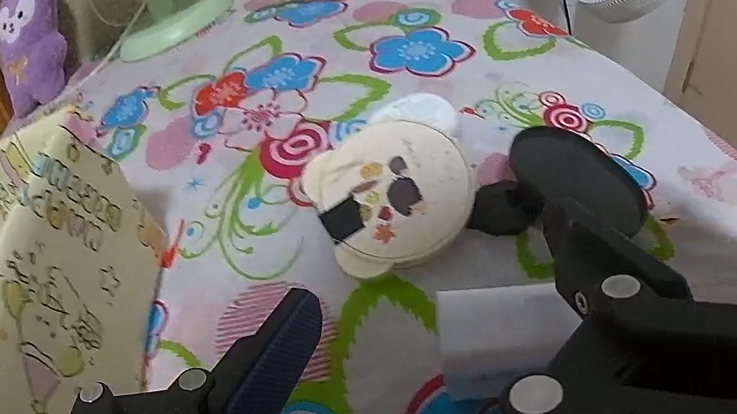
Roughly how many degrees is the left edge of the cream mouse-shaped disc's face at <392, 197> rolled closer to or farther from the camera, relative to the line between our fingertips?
closer to the camera by 3 degrees
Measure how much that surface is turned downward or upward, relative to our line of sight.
upward by 24 degrees
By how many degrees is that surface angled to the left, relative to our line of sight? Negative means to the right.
8
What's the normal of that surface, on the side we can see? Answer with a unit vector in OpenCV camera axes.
x=-0.18, y=-0.39, z=-0.90
